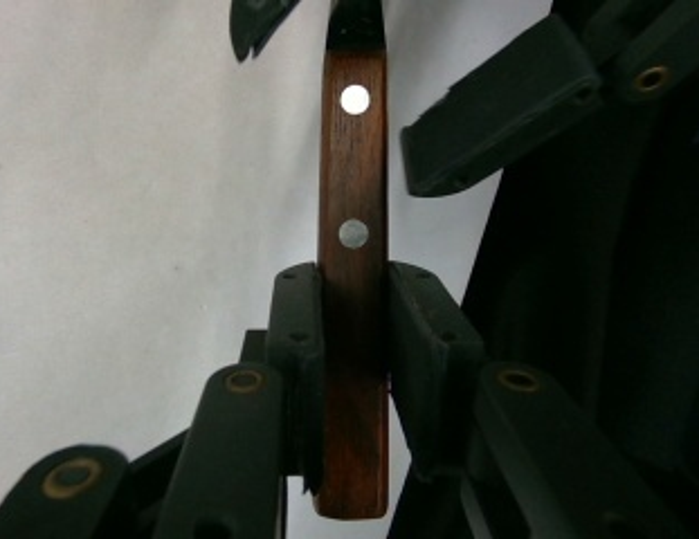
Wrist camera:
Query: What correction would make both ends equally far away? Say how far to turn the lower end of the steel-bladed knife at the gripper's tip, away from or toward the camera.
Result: Turn it toward the camera by 5 degrees
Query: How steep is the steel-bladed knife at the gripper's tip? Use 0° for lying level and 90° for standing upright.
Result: 2 degrees
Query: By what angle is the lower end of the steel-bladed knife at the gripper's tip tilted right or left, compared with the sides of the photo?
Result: Right by 1 degree
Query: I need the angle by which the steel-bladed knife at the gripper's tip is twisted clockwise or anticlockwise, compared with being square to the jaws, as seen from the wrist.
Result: Anticlockwise by 2 degrees
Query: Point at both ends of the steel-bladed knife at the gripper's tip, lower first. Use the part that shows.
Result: (361,520) and (349,0)
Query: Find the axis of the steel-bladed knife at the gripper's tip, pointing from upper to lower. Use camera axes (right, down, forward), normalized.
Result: [0.02, 1.00, 0.08]
